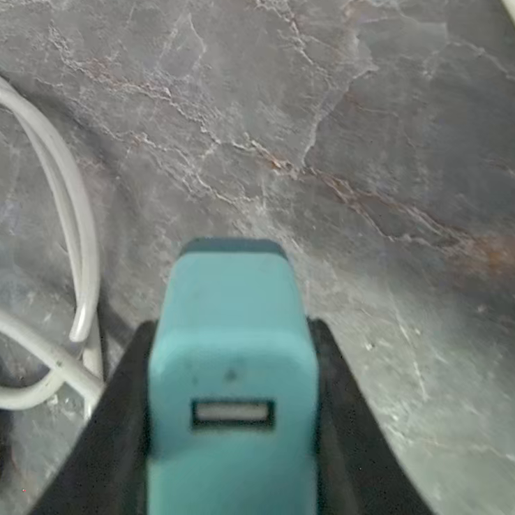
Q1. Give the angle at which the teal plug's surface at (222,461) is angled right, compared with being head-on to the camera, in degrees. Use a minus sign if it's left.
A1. 1

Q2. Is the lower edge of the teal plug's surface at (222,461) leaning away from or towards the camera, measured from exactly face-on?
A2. away from the camera

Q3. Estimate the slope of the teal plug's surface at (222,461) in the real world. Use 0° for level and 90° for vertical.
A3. 30°

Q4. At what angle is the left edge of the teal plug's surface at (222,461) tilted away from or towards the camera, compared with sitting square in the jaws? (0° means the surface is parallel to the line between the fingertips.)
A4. 1° towards the camera

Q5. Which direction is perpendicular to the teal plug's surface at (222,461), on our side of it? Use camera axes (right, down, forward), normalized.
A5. x=0.08, y=0.39, z=-0.92

